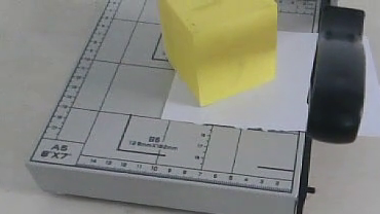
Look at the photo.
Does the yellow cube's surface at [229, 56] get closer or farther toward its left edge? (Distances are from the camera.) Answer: closer
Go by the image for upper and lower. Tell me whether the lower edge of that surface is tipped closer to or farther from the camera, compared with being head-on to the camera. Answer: farther
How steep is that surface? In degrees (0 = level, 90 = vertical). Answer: 89 degrees
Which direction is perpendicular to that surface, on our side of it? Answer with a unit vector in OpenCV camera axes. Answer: (0.41, 0.61, -0.68)
